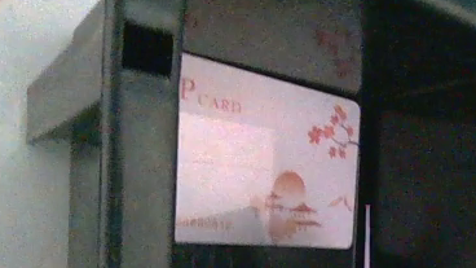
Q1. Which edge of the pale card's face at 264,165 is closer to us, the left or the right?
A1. the left edge

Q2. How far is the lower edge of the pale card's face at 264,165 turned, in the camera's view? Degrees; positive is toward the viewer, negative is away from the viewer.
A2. 4

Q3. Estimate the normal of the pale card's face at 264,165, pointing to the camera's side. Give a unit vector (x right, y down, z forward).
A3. x=0.43, y=-0.11, z=-0.90

